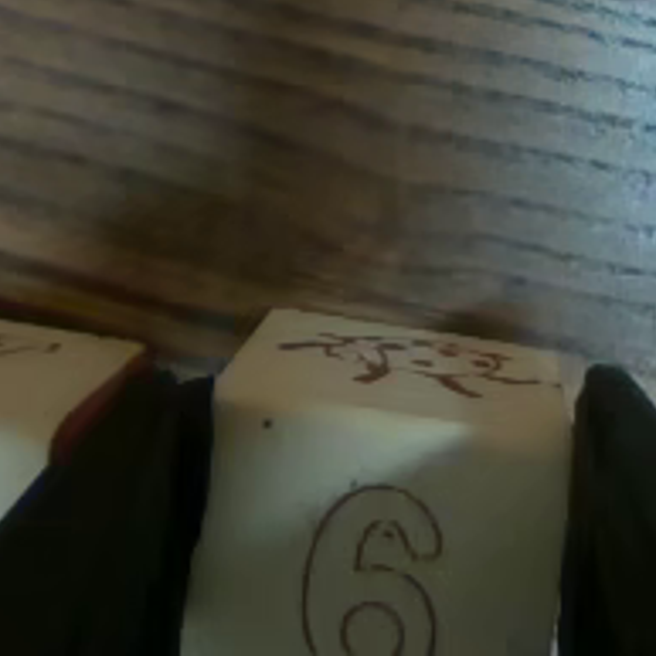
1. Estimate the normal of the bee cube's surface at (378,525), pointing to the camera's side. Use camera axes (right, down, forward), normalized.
[-0.08, 0.23, -0.97]
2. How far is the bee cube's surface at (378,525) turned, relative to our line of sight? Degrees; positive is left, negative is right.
2
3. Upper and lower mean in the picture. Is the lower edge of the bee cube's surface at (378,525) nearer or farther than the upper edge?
Farther
